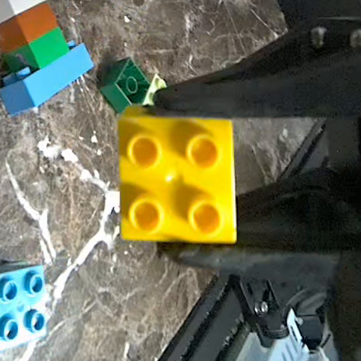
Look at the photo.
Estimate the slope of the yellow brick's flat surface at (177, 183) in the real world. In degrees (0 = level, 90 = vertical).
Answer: 54°.
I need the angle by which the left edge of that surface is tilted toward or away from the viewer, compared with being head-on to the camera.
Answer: 0°.
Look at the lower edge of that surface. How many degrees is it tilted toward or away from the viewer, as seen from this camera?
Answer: Away by 14°.
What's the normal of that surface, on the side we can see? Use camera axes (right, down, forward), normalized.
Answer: [0.00, 0.24, -0.97]
